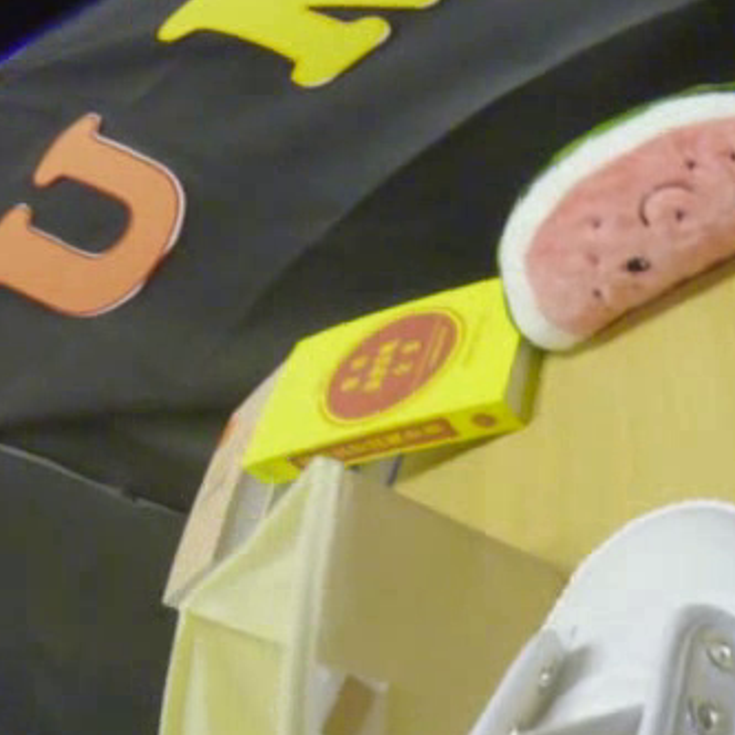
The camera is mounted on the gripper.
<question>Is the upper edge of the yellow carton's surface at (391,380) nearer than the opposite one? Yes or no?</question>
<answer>No.</answer>
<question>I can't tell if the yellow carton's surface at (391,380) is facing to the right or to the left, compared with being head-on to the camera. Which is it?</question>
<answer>To the left.</answer>
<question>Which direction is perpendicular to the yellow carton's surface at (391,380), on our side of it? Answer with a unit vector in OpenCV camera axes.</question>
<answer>(-0.56, -0.60, -0.57)</answer>
